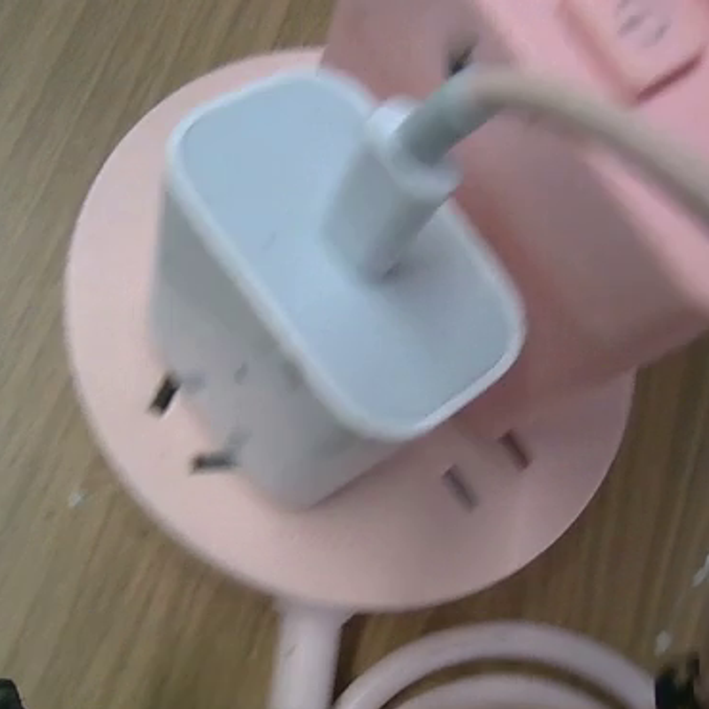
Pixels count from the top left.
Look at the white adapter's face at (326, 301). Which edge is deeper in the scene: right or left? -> right
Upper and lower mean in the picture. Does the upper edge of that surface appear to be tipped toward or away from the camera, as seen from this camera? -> away
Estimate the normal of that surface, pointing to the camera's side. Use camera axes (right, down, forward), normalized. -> (0.23, -0.31, -0.92)
